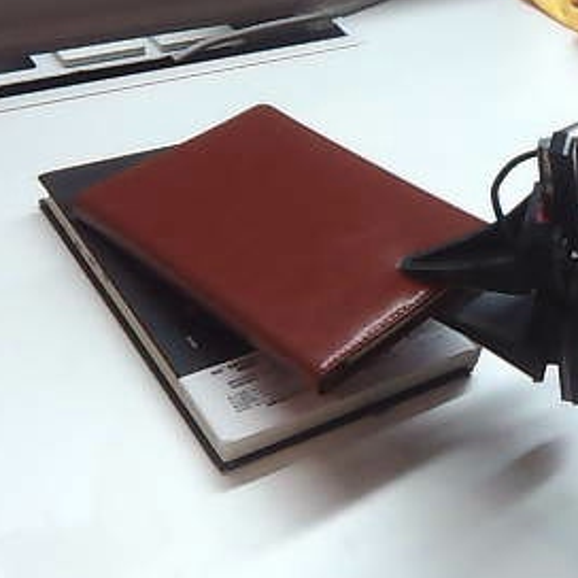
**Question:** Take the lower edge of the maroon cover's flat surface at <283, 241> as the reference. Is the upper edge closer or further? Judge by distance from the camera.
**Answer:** further

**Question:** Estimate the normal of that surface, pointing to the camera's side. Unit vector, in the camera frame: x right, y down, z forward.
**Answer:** [-0.08, -0.75, -0.66]

